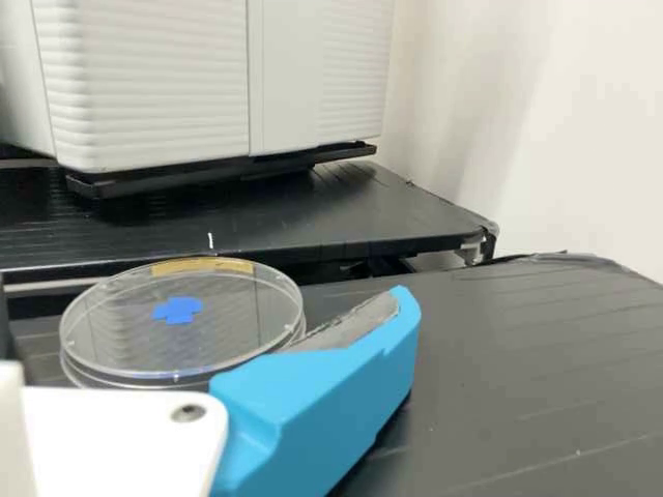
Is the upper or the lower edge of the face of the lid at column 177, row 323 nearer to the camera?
Lower.
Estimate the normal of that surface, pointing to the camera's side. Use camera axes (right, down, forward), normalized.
(0.05, -0.91, -0.41)
